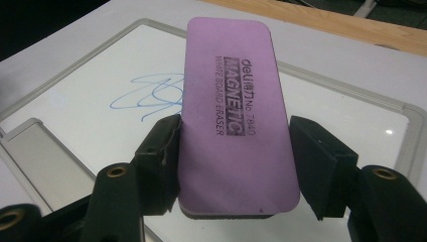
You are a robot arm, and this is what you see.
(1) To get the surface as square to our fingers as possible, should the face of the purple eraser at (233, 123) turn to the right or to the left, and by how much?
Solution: Turn it 4° to the left
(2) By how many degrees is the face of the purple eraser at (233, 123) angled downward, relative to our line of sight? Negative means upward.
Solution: -26
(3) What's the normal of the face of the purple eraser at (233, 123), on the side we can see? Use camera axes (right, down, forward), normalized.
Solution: [0.06, -0.45, -0.89]
